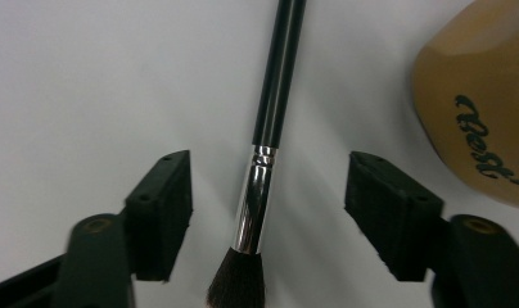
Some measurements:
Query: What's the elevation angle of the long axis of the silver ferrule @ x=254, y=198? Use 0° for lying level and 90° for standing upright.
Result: 4 degrees
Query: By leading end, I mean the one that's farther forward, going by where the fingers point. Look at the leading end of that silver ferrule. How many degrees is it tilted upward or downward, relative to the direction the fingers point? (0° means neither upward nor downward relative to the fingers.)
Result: up by 71 degrees
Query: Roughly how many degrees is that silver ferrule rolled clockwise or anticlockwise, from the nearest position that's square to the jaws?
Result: clockwise by 10 degrees
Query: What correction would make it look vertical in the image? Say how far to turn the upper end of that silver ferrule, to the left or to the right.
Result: turn it left by 10 degrees
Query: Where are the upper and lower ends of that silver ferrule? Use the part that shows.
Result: x=263, y=146 and x=245, y=253
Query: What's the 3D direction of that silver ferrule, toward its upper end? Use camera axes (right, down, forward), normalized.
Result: x=0.17, y=-0.98, z=0.04
